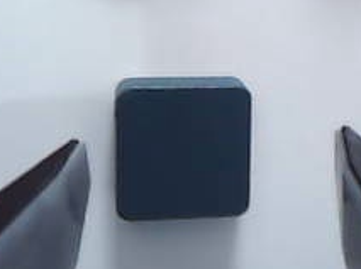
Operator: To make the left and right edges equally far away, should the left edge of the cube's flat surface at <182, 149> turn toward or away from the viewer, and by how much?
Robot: turn it 5 degrees away from the viewer
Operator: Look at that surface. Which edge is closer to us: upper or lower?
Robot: upper
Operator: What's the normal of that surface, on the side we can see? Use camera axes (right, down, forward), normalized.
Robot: x=0.07, y=0.26, z=-0.96
